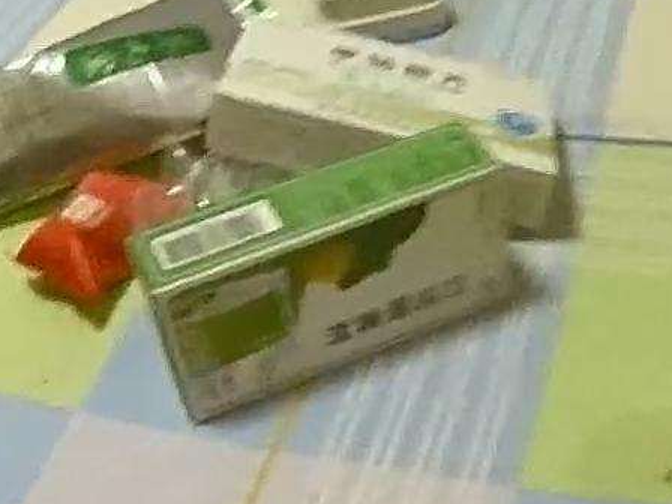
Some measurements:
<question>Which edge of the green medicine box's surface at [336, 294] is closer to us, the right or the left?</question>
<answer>left</answer>
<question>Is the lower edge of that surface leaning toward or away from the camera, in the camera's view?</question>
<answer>away</answer>
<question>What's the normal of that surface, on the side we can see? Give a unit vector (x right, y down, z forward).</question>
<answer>x=0.39, y=0.52, z=-0.76</answer>
